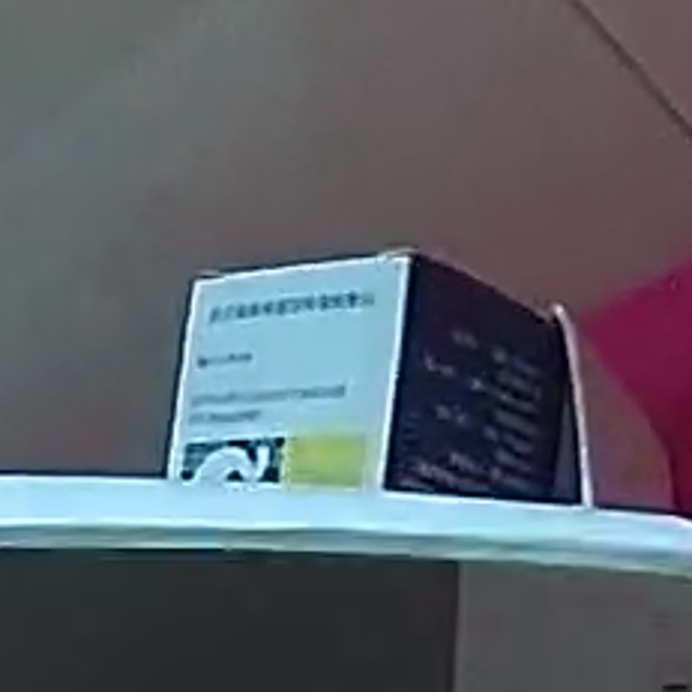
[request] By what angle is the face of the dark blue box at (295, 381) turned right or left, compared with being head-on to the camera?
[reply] 41 degrees left
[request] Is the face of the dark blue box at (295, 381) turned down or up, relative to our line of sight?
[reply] up
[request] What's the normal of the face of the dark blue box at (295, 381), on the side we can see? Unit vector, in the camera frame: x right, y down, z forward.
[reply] x=-0.61, y=-0.27, z=-0.75
